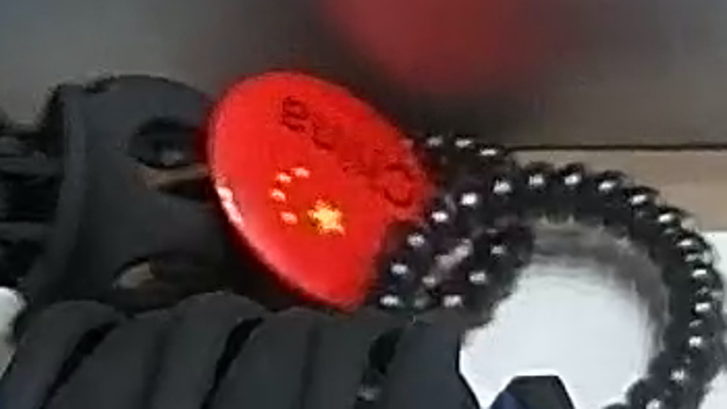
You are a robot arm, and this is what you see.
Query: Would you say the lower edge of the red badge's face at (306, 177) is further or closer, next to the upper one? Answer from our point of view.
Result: Closer
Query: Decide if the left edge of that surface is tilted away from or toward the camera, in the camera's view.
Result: Toward the camera
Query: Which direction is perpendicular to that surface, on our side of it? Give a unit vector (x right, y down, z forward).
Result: x=0.65, y=-0.50, z=-0.57
